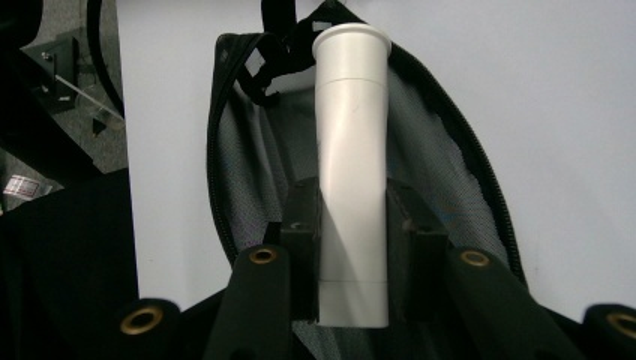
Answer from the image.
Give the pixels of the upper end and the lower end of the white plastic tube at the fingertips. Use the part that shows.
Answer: x=348, y=23 and x=356, y=327
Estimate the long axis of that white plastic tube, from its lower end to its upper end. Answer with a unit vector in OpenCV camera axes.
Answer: x=0.01, y=-0.95, z=0.30
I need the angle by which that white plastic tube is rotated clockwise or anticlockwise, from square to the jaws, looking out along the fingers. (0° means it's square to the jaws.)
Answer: 0 deg
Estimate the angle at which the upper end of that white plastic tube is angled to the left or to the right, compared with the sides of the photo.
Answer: 1 deg left
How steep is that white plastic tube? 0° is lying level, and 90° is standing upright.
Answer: 3 deg
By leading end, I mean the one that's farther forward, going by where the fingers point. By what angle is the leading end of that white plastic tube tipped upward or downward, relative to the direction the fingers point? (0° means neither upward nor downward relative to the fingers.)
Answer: 55 deg up
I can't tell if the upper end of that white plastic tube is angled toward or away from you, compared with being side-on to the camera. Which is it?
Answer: away
